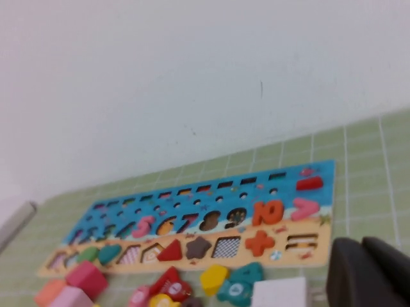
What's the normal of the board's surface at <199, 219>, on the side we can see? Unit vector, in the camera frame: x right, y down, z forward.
(-0.41, -0.81, -0.42)
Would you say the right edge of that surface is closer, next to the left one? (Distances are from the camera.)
Yes.
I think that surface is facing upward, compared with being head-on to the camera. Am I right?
Yes.
